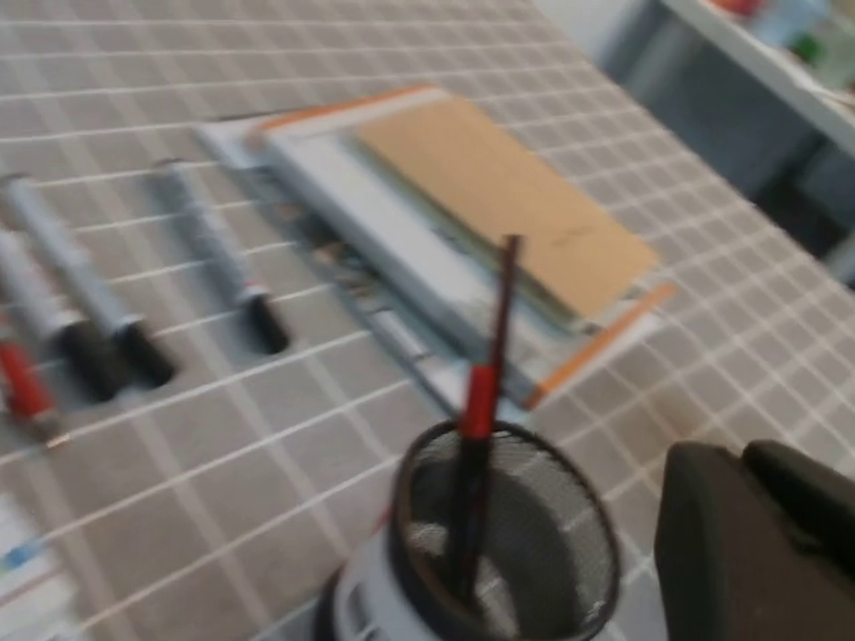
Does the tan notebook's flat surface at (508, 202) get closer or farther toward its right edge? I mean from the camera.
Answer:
Farther
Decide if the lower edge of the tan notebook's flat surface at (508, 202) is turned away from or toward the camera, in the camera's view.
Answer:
Toward
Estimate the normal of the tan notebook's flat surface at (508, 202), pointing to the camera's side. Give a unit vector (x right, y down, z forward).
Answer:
(0.39, -0.67, -0.63)
